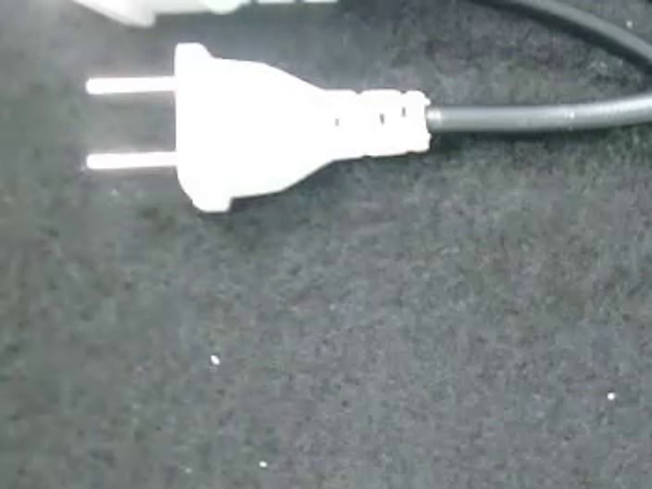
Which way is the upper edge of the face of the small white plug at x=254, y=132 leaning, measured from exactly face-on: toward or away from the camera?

Away

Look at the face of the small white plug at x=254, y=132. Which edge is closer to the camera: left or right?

Right

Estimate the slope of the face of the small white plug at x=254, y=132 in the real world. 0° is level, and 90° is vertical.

17 deg

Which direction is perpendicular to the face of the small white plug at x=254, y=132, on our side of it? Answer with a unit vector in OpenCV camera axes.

x=-0.11, y=-0.08, z=-0.99

